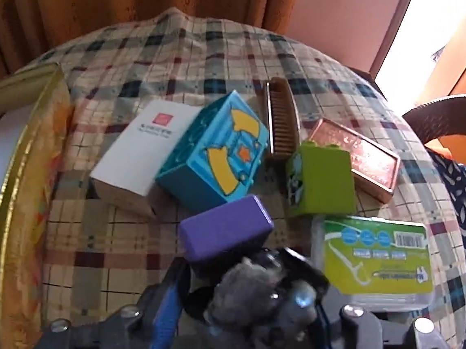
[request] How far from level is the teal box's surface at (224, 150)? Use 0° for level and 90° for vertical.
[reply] 40 degrees.
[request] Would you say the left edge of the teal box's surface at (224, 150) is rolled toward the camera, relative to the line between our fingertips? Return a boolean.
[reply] True
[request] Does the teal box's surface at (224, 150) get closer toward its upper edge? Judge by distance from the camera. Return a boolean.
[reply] False
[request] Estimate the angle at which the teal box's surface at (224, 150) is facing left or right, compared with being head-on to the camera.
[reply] Right by 41 degrees.
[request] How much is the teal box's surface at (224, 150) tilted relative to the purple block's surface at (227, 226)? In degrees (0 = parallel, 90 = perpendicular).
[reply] 36 degrees.
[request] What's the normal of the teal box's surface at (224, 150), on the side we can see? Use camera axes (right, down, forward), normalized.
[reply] [0.65, -0.24, -0.73]
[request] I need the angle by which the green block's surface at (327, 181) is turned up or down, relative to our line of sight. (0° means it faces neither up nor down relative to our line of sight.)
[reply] Up by 17 degrees.
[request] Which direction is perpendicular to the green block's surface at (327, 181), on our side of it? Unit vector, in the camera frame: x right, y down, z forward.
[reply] [0.06, -0.30, -0.95]
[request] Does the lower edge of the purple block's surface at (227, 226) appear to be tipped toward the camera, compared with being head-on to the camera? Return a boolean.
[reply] True
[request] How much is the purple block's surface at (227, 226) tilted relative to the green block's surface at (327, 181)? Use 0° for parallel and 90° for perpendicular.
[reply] 16 degrees.
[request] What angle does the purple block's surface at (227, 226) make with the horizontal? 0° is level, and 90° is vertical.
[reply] 5 degrees.
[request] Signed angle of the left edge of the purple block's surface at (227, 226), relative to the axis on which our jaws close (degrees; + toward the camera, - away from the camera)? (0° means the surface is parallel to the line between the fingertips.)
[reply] 8
